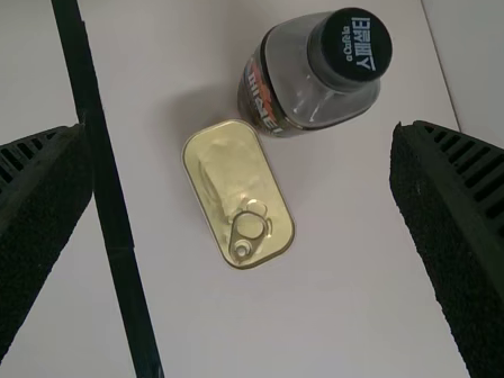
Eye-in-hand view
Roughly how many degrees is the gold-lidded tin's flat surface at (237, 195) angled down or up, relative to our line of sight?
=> 4° down
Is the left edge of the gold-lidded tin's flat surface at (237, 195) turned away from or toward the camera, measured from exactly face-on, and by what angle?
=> 7° toward
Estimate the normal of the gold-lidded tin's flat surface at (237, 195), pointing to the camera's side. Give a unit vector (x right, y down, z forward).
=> (0.15, 0.06, -0.99)
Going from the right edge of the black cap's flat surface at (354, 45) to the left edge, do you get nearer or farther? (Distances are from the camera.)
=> nearer
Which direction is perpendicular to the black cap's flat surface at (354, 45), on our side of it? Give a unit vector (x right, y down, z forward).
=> (0.21, 0.01, -0.98)
